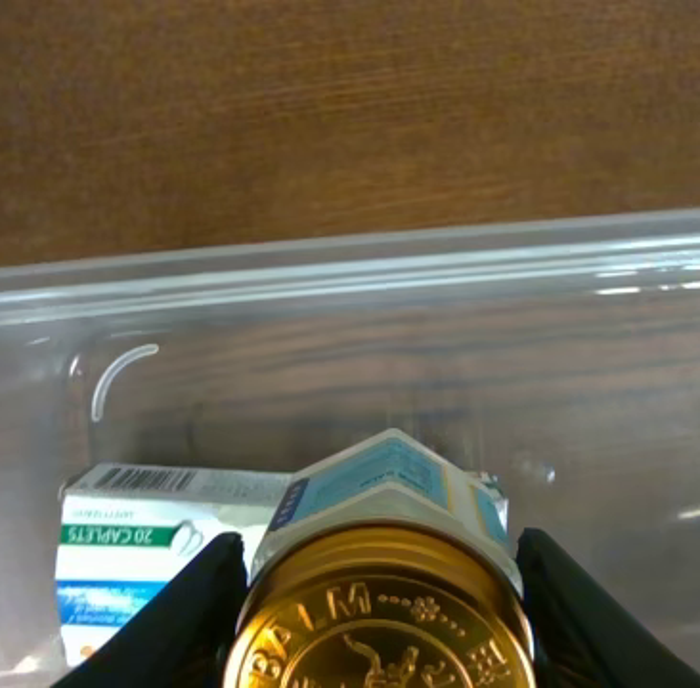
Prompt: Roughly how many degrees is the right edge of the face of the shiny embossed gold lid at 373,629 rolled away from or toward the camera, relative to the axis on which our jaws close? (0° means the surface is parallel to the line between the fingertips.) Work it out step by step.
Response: Normal (right, down, forward): [-0.12, -0.02, -0.99]
Line between the fingertips: [1.00, 0.01, -0.06]
Result: Toward by 3 degrees

